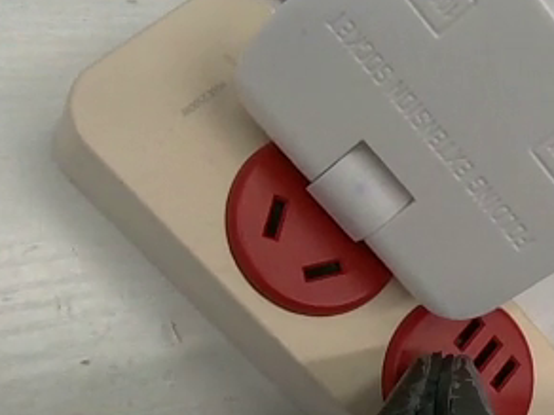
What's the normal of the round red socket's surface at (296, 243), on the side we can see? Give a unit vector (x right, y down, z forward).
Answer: x=0.32, y=-0.24, z=-0.92
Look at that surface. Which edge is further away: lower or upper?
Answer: The upper edge
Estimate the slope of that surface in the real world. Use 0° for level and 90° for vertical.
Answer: 3 deg
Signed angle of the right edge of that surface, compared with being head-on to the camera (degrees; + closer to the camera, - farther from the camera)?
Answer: -21
